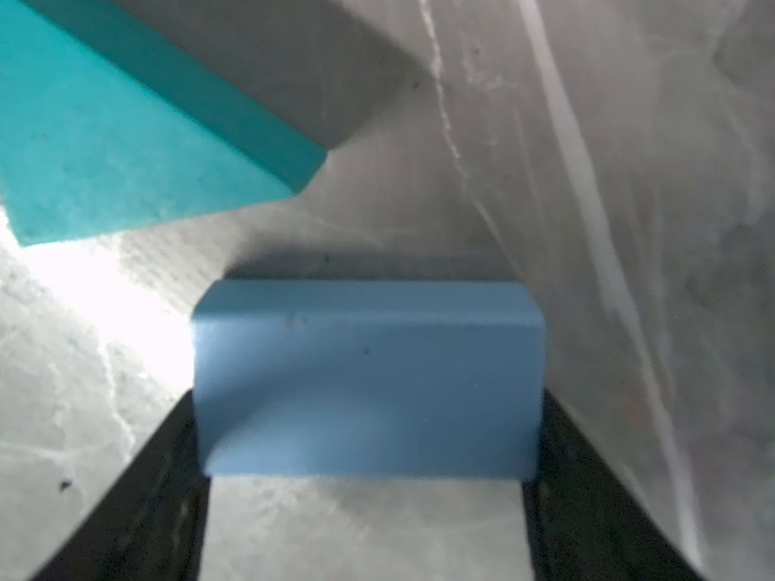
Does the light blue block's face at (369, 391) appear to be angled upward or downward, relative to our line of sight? Down
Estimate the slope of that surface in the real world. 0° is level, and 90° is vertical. 3 degrees
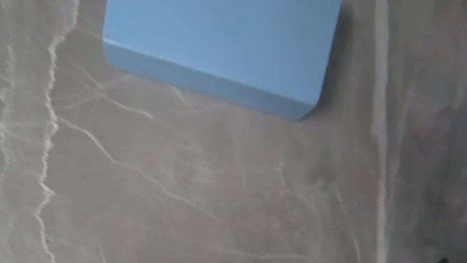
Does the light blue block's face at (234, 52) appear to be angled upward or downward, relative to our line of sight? Up
